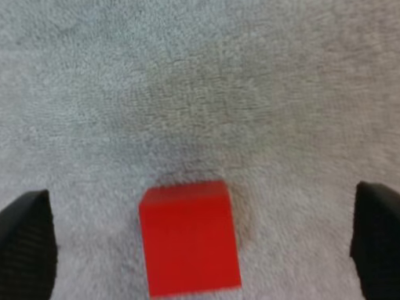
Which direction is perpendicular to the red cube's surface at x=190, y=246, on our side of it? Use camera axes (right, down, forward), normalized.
[0.04, 0.05, -1.00]
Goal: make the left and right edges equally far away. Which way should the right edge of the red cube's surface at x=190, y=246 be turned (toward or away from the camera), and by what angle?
turn it toward the camera by 1 degree
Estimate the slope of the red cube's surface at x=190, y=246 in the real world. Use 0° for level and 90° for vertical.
2 degrees
